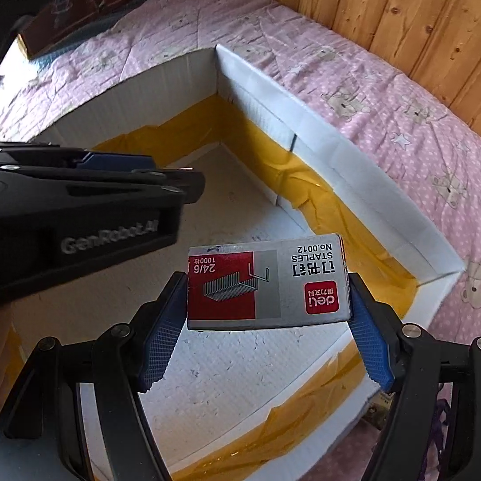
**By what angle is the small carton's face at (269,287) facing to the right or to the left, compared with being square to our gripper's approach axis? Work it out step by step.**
Normal (right, down, forward): x=-0.20, y=-0.36, z=-0.91
Fingers: x=0.09, y=-0.38, z=0.92
Result: 10 deg to the left

